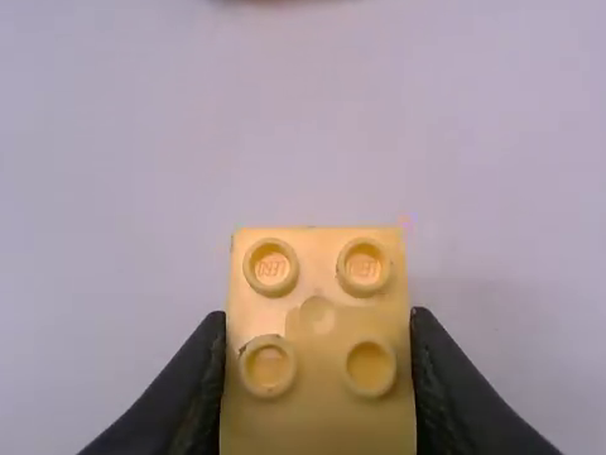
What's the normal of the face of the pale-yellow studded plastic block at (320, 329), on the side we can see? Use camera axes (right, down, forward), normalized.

(-0.05, -0.28, -0.96)

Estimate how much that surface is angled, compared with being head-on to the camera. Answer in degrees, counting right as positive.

-1

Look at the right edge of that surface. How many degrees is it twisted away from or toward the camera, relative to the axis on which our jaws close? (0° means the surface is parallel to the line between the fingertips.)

Toward by 1°.

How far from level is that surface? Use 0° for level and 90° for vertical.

3°.

